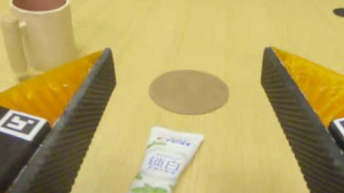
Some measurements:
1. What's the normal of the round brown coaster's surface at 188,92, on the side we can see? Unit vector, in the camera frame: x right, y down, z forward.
(0.03, -0.67, -0.74)
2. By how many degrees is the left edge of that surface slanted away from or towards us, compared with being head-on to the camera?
Towards us by 5°
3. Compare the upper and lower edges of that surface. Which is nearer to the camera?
The lower edge
